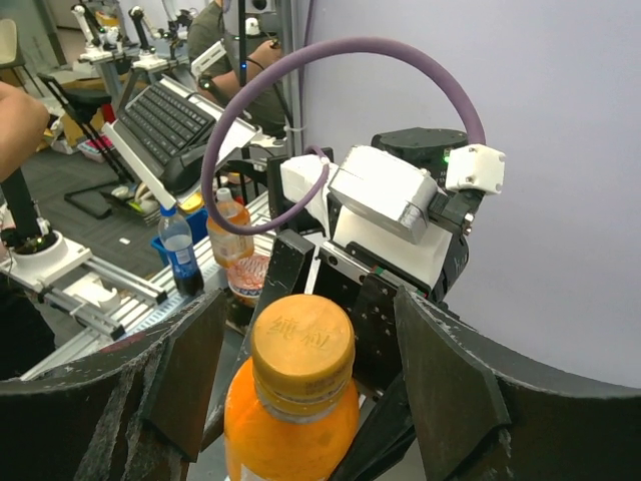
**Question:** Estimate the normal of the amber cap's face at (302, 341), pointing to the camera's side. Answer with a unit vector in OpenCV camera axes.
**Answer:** (0.02, -0.76, -0.65)

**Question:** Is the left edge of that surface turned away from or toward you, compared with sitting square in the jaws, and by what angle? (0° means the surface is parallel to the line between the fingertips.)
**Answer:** 0°

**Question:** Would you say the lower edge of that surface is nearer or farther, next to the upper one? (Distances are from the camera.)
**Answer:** nearer

